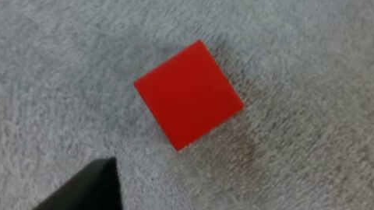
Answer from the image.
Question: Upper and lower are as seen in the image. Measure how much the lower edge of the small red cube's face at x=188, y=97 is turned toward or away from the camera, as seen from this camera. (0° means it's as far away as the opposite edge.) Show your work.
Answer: Normal (right, down, forward): x=-0.10, y=-0.08, z=-0.99
Result: toward by 6°

